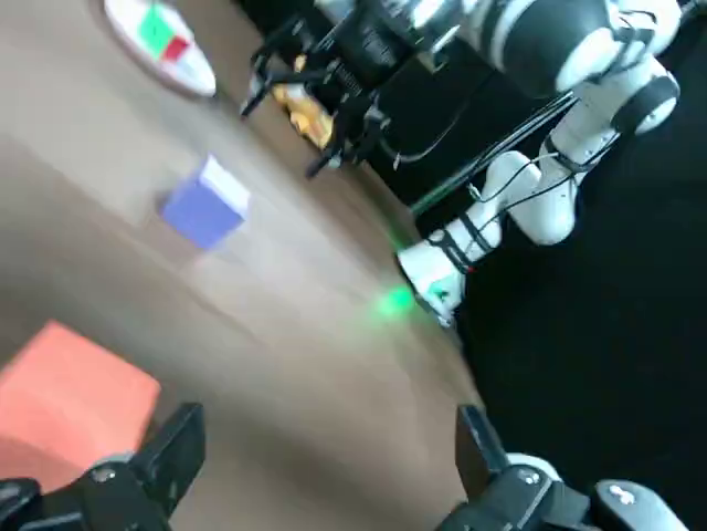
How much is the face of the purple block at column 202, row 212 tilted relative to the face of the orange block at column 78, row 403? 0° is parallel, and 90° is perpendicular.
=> 87°
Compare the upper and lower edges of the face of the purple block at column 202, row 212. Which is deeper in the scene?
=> Lower
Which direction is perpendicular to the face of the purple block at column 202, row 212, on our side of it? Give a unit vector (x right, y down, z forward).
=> x=0.02, y=0.60, z=-0.80
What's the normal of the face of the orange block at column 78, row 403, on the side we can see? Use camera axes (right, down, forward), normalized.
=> x=0.75, y=-0.57, z=-0.34
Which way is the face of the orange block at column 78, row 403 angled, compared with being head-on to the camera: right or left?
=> Right
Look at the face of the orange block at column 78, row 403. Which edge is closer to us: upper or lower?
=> Lower
